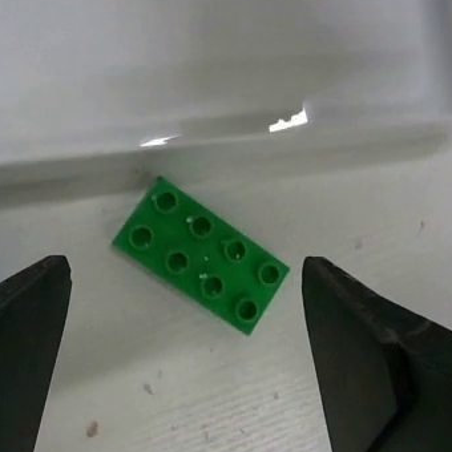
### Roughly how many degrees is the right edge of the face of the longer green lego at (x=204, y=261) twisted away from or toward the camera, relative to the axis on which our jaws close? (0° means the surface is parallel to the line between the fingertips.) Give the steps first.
Normal (right, down, forward): (0.21, -0.02, -0.98)
Line between the fingertips: (1.00, -0.01, 0.02)
Result: Away by 11 degrees

